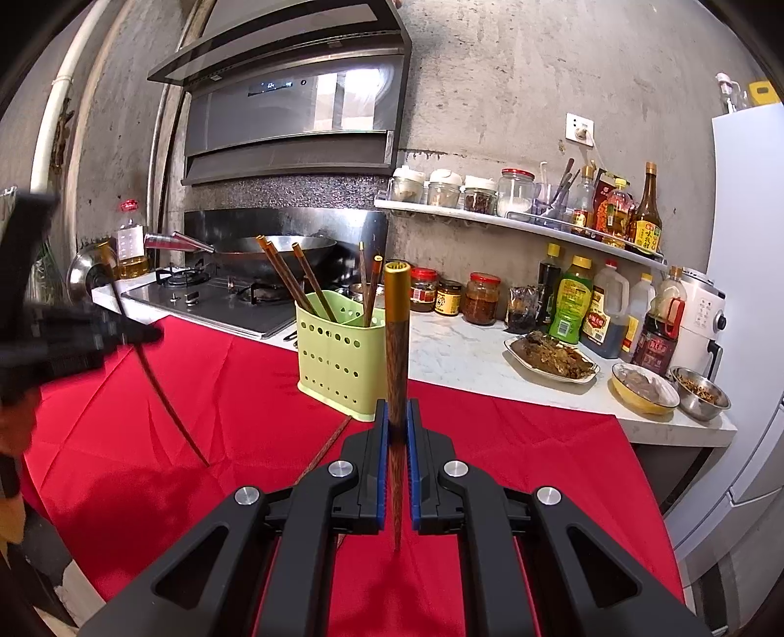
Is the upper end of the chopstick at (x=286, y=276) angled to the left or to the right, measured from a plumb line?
to the left
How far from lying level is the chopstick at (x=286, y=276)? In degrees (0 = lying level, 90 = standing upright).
55 degrees
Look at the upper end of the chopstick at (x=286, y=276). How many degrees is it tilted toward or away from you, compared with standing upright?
toward me by 21 degrees
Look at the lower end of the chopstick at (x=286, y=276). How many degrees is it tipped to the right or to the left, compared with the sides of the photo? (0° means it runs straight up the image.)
to the right by 33 degrees
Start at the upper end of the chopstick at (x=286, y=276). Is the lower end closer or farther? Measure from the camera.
farther
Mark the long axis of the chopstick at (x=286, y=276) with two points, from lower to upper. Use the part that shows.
(x=314, y=318) and (x=260, y=234)
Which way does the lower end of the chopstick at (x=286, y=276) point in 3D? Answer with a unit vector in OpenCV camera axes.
[0.26, 0.64, 0.72]
